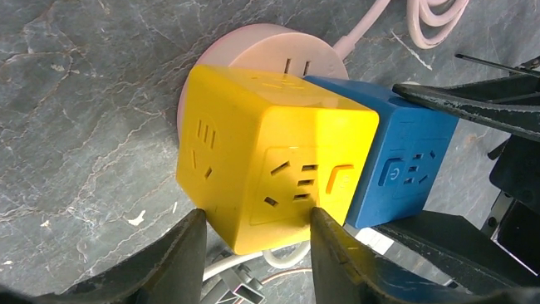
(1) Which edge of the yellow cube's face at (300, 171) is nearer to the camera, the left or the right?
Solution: left
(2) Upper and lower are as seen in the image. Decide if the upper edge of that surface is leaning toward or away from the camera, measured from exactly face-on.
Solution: toward
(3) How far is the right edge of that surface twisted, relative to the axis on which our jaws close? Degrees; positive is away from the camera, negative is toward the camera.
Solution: 31
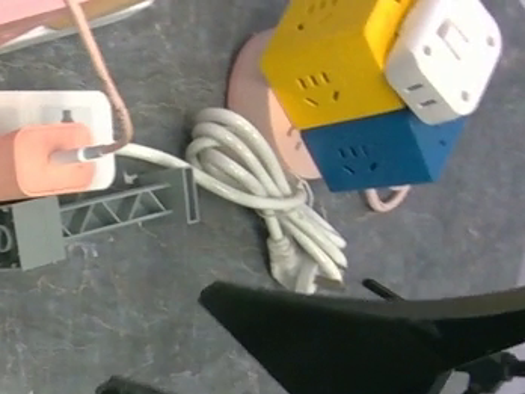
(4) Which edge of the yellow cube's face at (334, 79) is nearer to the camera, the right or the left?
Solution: right
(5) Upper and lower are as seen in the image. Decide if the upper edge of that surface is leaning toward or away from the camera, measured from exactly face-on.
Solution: toward
